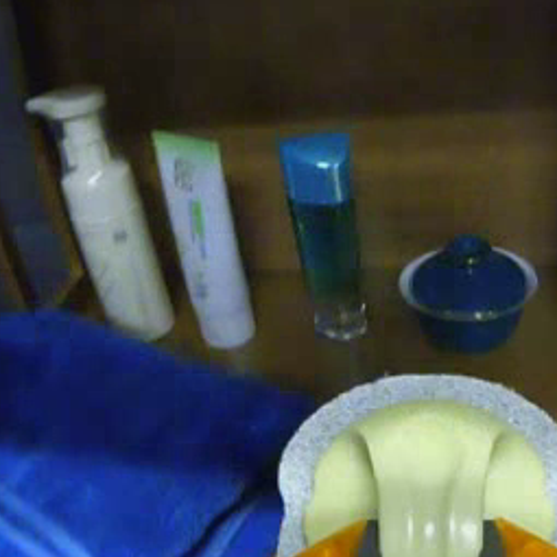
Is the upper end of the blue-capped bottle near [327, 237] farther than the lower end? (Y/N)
N
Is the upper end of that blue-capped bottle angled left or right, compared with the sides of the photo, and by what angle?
9° left
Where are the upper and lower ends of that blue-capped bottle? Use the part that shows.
[312, 134] and [343, 340]
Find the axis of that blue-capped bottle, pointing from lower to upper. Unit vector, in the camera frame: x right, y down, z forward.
[-0.15, -0.80, -0.58]
